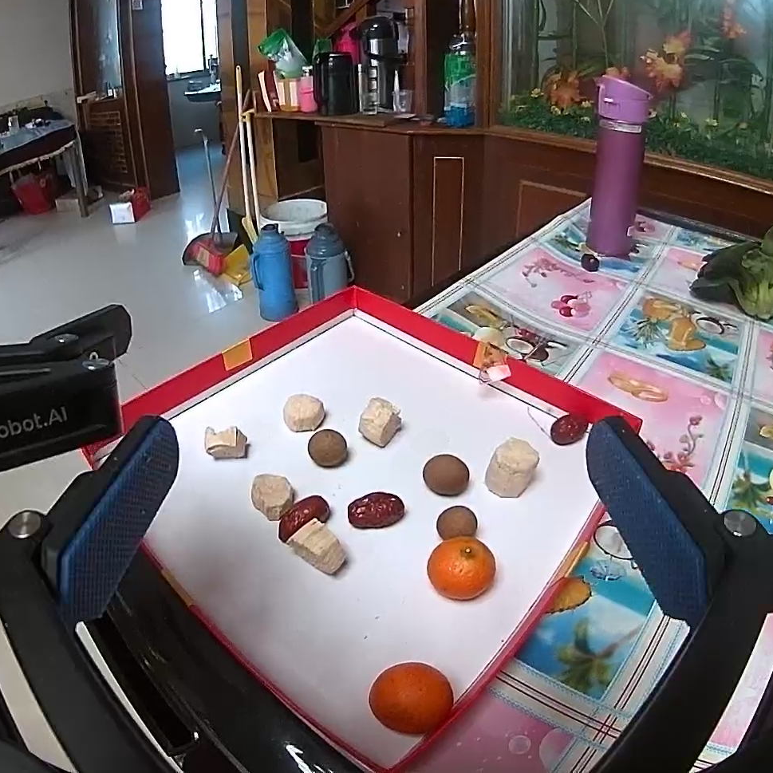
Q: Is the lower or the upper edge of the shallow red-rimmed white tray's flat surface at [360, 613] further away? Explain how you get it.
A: Normal (right, down, forward): x=0.03, y=-0.76, z=-0.65
Result: upper
